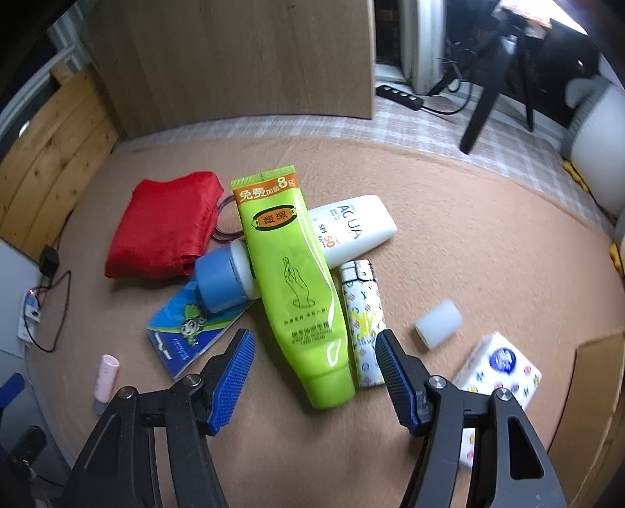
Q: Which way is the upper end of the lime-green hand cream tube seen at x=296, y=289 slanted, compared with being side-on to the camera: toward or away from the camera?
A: away from the camera
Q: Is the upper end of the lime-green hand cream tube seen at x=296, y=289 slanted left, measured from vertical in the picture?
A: yes
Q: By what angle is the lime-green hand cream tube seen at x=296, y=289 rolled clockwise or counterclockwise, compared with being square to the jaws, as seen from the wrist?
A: 22 degrees counterclockwise
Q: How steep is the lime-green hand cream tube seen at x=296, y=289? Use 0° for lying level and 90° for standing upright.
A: 10 degrees
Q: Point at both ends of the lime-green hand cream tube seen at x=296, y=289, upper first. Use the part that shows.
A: x=259, y=172 and x=338, y=405
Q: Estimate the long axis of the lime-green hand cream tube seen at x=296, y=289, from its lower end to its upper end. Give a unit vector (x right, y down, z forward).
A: x=-0.33, y=-0.89, z=0.32
